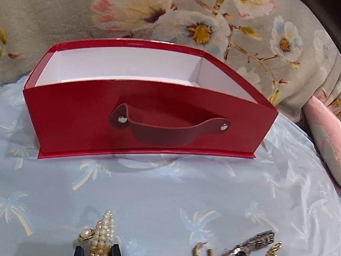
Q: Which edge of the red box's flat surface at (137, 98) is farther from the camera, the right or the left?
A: right
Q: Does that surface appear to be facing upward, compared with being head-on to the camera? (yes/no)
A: no
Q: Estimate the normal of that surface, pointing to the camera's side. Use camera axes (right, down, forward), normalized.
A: (0.30, 0.58, -0.76)
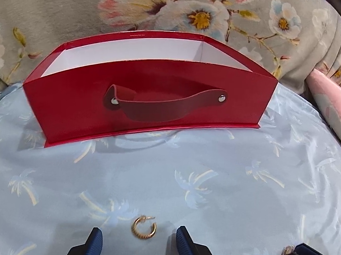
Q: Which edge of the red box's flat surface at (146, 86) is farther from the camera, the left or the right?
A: right
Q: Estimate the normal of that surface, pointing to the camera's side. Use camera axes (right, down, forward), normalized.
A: (0.29, 0.61, -0.74)
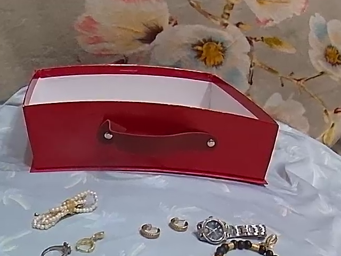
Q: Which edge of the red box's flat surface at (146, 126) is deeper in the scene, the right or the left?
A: right
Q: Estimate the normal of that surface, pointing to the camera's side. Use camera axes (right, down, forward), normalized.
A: (0.23, 0.33, -0.92)
